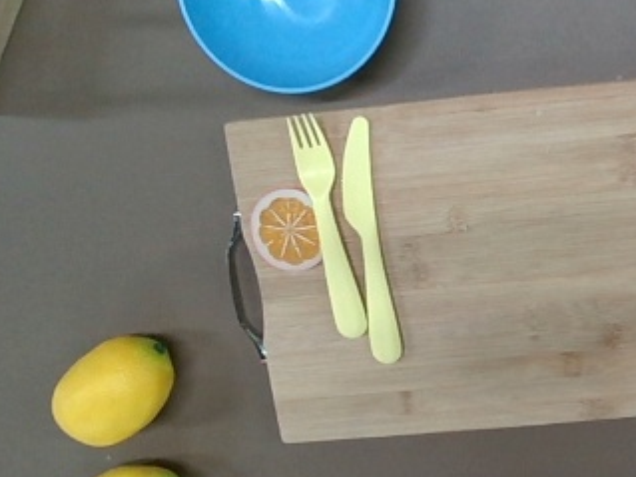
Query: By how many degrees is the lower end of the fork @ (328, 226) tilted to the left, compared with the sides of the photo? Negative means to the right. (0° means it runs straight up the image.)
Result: -13
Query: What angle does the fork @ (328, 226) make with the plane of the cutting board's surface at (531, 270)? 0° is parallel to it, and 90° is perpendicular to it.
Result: 1°
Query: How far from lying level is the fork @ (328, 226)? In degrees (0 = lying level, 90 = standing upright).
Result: 1°
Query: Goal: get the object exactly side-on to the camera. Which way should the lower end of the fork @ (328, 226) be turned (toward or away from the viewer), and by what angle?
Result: turn it 8° toward the viewer
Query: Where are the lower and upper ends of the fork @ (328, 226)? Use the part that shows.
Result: (353, 337) and (302, 114)
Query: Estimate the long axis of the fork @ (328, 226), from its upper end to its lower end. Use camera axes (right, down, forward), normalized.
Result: (0.22, 0.96, 0.15)
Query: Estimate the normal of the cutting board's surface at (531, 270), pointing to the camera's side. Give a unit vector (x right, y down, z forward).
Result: (-0.30, 0.23, -0.93)
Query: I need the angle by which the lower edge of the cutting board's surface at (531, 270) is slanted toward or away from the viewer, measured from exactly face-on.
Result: 16° away
